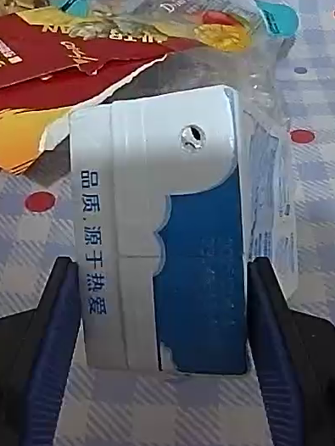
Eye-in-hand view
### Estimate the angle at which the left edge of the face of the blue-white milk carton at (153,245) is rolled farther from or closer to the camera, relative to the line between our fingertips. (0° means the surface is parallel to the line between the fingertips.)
15 deg farther.

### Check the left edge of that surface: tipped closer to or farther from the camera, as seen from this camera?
Farther.

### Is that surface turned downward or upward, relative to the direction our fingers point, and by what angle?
12 deg up.

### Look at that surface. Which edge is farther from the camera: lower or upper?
Lower.

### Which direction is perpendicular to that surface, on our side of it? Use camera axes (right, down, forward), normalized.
[-0.25, 0.18, -0.95]

